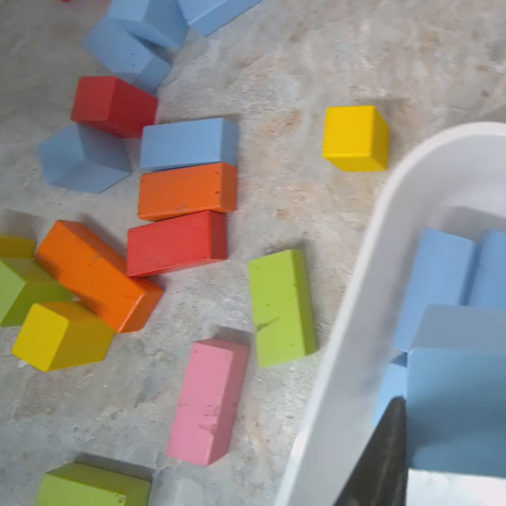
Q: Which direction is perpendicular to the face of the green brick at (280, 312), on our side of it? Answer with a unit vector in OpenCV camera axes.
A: (-0.61, -0.09, -0.78)
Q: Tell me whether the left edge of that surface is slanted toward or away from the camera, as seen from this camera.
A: Away
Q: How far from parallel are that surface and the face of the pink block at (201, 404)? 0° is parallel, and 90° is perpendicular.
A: 1 degree
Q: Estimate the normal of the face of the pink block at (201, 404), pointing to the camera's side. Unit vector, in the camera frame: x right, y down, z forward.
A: (-0.60, -0.09, -0.79)
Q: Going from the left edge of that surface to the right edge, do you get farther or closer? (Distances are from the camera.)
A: Closer
